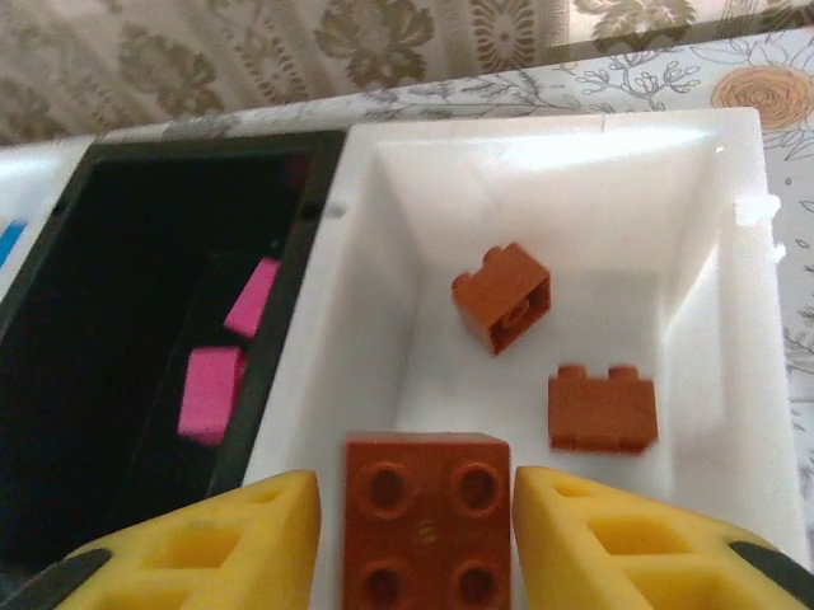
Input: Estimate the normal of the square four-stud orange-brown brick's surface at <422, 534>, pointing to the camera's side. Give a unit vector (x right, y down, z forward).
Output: [-0.02, -0.11, -0.99]
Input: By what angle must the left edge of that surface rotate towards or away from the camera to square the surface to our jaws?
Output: Turn it 1° towards the camera.
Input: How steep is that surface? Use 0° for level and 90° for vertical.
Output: 24°.
